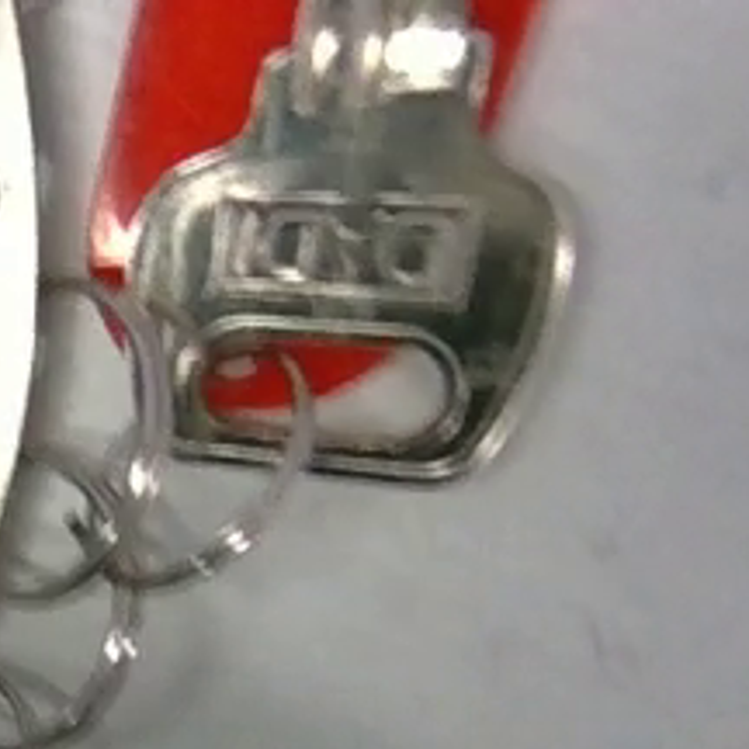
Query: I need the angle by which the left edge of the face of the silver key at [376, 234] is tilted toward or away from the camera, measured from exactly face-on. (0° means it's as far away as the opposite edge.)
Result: away by 8 degrees
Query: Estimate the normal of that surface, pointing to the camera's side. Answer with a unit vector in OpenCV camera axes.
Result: [-0.13, 0.20, -0.97]
